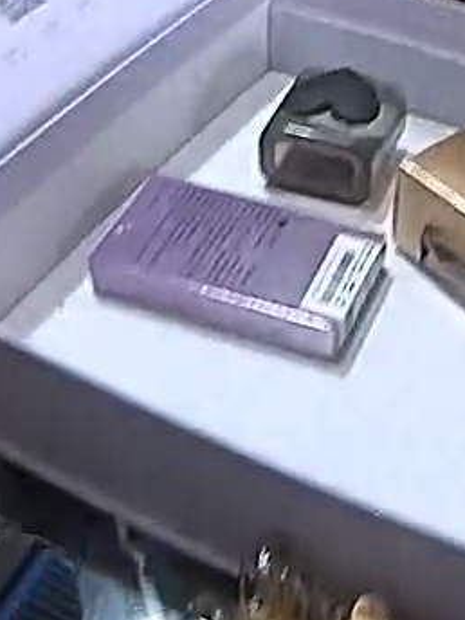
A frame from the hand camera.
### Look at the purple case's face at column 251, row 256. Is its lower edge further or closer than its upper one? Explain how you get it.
Normal (right, down, forward): (-0.06, -0.69, -0.72)
Result: Closer

